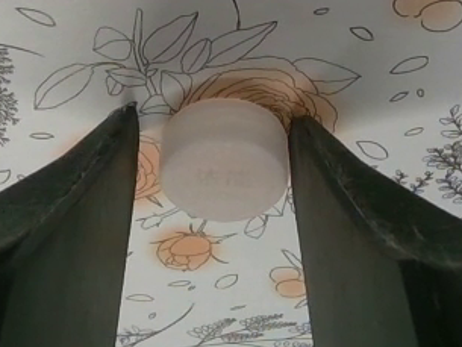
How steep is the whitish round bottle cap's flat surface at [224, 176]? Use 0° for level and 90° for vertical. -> 8 degrees
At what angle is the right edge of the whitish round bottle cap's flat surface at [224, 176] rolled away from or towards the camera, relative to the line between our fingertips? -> towards by 1 degree
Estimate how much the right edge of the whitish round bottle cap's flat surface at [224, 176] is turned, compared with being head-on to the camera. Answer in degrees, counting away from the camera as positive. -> -1
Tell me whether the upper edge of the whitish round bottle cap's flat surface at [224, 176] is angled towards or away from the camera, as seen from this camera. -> towards
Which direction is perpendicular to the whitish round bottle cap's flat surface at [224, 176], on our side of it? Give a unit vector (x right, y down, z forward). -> (0.00, 0.64, -0.77)
